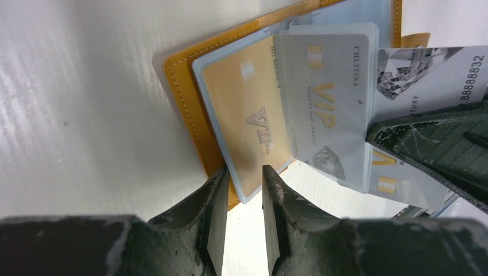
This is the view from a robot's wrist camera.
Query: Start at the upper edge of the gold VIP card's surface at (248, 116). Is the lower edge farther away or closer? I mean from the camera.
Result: Farther away.
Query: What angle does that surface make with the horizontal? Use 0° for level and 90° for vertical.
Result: 1 deg.
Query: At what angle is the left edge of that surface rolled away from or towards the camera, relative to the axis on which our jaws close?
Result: Towards by 34 deg.
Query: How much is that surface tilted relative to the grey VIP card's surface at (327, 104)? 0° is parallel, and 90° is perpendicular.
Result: 83 deg.
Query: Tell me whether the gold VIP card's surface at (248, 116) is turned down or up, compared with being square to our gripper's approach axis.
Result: Up.
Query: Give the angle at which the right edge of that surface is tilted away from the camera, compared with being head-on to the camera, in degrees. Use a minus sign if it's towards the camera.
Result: 35
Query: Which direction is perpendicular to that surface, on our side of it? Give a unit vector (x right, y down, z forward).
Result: [0.55, 0.30, -0.78]
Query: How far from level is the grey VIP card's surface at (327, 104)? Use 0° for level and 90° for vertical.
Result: 83 deg.
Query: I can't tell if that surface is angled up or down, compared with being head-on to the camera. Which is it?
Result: Down.
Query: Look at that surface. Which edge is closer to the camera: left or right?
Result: Right.
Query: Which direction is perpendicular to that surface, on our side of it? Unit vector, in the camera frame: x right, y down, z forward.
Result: [-0.73, 0.49, -0.48]
